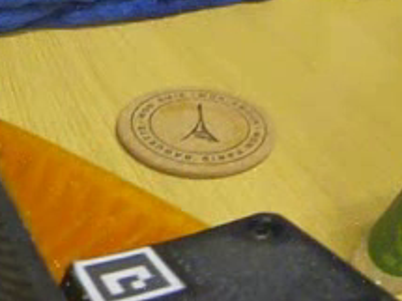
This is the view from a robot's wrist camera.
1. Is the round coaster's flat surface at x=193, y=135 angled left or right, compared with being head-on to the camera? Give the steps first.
Normal (right, down, forward): [0.21, -0.77, -0.60]
Result: right
